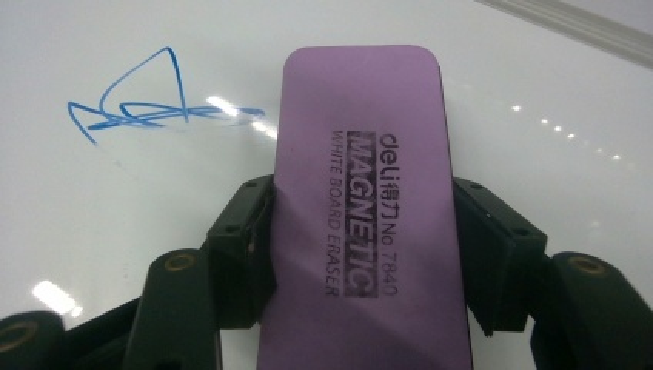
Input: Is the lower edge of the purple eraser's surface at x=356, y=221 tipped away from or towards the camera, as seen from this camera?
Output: towards
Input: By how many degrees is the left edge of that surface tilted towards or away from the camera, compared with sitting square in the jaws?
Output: away by 5 deg
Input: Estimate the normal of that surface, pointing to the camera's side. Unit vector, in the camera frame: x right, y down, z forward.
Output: x=-0.08, y=-0.28, z=-0.96
